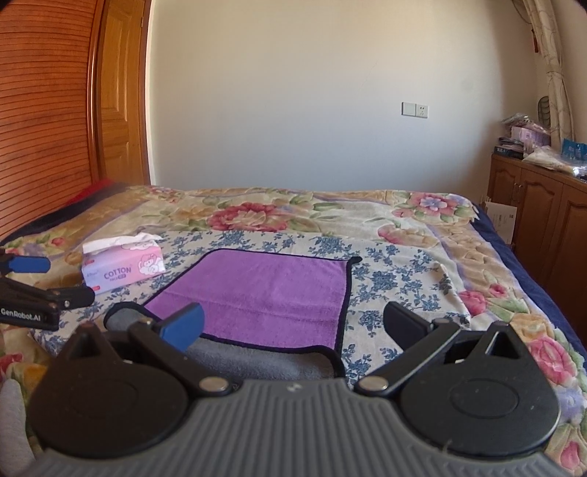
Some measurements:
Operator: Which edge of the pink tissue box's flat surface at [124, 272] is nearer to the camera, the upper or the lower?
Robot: Upper
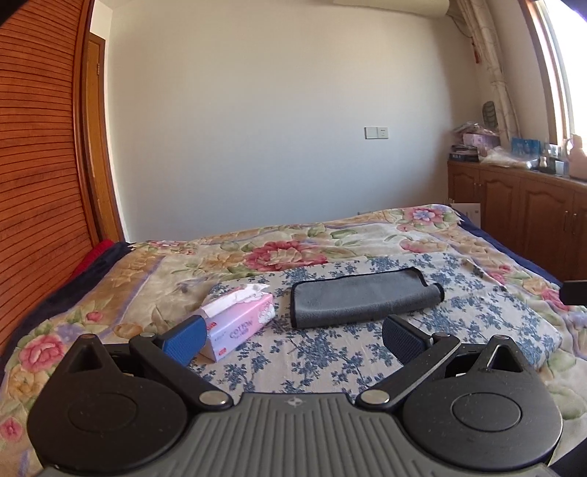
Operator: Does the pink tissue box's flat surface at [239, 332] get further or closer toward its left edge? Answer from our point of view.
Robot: Closer
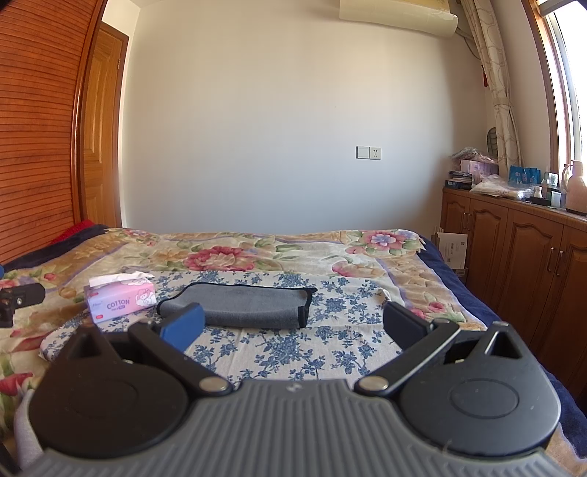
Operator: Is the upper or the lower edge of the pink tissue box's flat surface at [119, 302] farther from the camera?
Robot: Lower
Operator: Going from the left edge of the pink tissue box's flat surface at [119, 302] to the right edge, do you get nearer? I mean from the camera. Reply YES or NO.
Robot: NO
